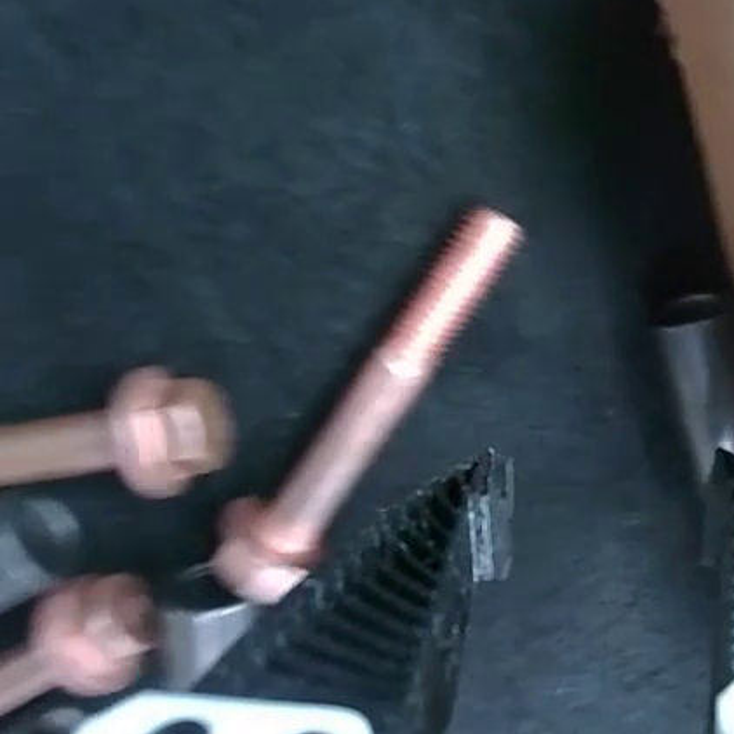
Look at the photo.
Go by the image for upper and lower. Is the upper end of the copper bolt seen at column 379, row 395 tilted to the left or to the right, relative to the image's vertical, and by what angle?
35° right
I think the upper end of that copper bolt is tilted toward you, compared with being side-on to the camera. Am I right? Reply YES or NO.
YES
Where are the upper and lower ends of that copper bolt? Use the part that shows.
column 505, row 215 and column 240, row 594
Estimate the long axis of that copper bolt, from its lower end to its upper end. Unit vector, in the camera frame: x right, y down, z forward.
x=0.55, y=-0.81, z=-0.20
